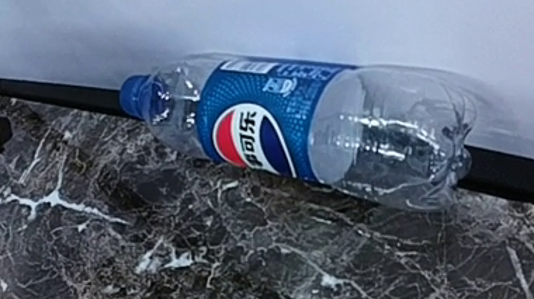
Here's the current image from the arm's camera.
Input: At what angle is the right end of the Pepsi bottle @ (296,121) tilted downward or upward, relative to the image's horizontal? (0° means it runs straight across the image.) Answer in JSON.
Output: {"direction": "down", "degrees": 10}
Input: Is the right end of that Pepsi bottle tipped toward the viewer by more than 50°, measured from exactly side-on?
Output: No.
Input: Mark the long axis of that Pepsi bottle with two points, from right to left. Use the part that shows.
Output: (471,155) and (120,93)
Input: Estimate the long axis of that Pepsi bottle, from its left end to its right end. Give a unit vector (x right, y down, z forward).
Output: [0.81, 0.18, -0.56]
